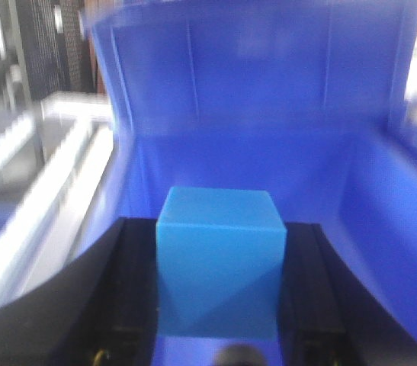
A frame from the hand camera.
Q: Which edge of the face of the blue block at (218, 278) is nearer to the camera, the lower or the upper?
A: upper
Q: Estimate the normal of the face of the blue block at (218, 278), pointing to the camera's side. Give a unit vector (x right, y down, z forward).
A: (-0.03, 0.34, -0.94)
